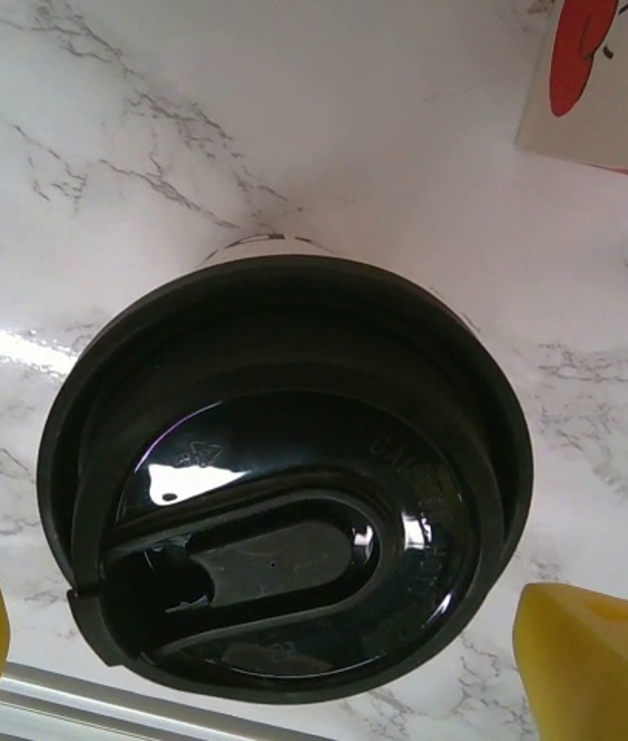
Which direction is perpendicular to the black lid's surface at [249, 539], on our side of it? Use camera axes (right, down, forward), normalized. (0.10, 0.34, -0.94)
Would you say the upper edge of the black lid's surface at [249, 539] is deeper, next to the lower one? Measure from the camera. no
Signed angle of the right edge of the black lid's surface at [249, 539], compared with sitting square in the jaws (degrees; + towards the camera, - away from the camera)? -1
